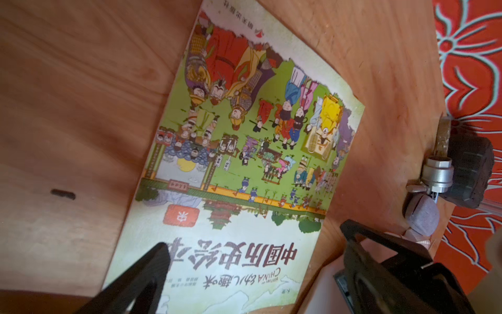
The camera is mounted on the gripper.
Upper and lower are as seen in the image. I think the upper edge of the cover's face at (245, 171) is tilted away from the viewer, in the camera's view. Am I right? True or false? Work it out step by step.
Normal (right, down, forward): [0.47, 0.23, -0.85]
Result: false

